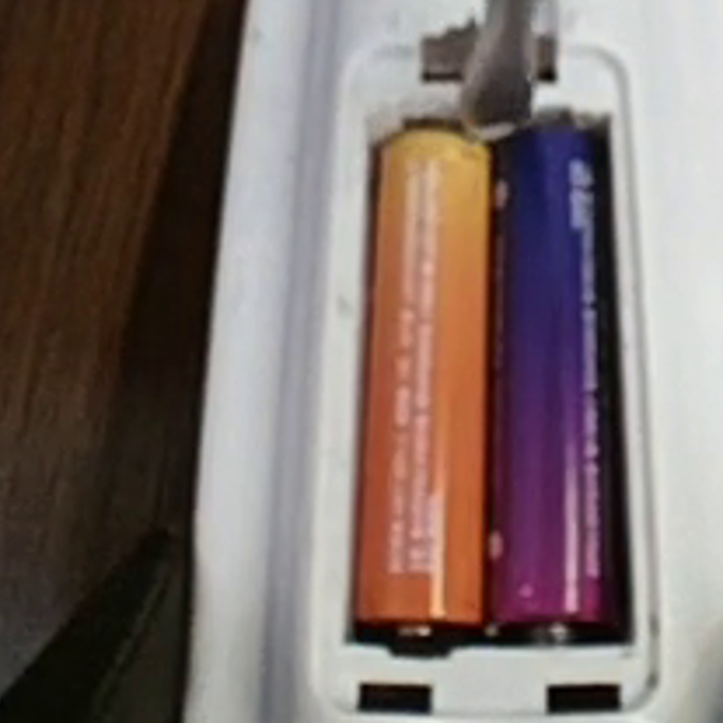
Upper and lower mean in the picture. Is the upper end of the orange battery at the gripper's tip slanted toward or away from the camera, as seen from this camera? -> Away
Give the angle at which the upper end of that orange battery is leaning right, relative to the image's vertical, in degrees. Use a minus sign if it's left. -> 3
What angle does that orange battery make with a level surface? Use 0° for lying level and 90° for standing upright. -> 21 degrees
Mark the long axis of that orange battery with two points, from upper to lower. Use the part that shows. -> (x=437, y=130) and (x=412, y=633)
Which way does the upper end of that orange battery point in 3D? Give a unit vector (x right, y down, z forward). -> (0.07, -0.95, 0.30)
